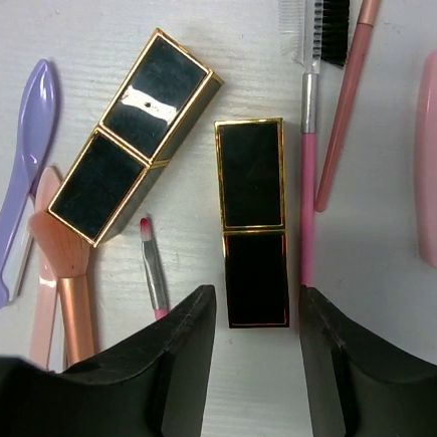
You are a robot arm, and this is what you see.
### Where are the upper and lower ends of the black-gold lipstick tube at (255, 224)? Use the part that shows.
(248, 119) and (261, 327)

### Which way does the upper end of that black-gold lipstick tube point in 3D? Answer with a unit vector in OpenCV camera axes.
(-0.07, -0.99, -0.12)

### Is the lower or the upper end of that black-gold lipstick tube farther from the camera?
lower

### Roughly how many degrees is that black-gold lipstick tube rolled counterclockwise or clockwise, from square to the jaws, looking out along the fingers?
CCW by 3 deg

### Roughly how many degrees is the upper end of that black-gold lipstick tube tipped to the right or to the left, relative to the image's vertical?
left by 3 deg

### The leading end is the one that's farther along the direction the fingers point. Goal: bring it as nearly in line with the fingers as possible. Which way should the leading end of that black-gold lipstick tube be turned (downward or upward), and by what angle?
turn it down by 51 deg

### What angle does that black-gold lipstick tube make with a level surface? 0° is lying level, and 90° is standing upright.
4 deg

